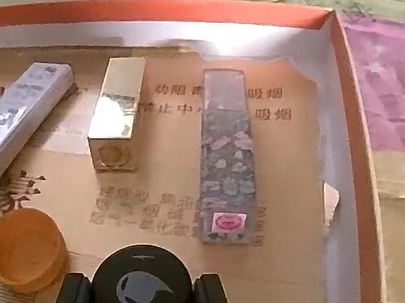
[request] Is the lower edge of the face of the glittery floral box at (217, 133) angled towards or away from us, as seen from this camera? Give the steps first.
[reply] Normal (right, down, forward): (-0.02, -0.71, -0.70)
Result: Towards us.
